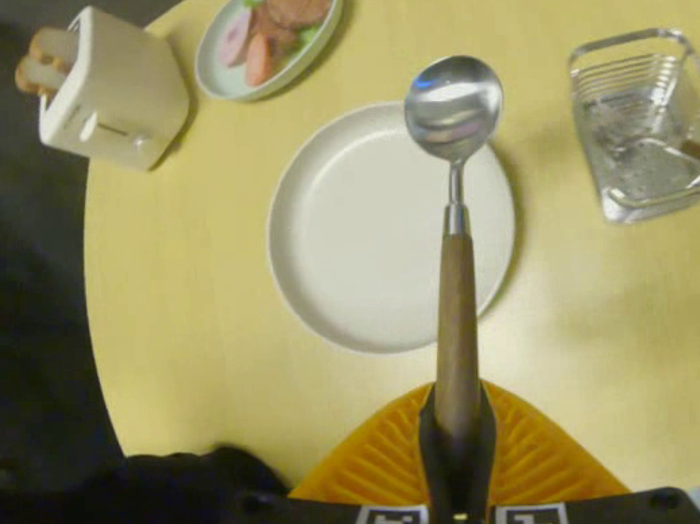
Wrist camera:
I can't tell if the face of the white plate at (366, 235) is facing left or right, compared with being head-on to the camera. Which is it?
Left

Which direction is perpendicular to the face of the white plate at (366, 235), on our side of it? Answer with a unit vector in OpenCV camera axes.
[-0.48, -0.06, -0.87]

